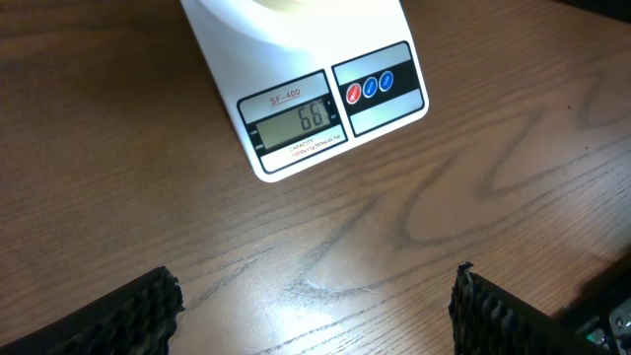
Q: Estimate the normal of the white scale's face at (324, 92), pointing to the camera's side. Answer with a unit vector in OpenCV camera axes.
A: (0.29, 0.12, -0.95)
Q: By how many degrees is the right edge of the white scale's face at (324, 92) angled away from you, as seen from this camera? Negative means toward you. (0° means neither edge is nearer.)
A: 19
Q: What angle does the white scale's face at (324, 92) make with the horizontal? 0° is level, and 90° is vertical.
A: 6°
